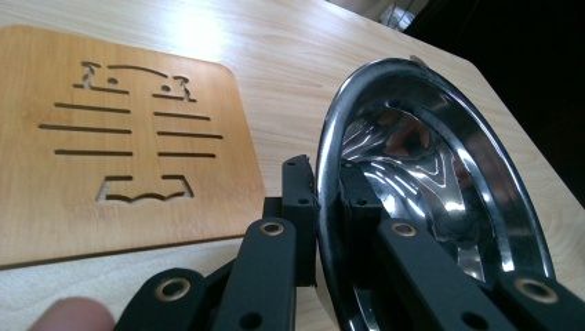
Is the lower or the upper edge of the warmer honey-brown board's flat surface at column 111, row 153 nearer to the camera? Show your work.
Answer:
Normal (right, down, forward): [0.47, -0.52, -0.72]
Result: the lower edge
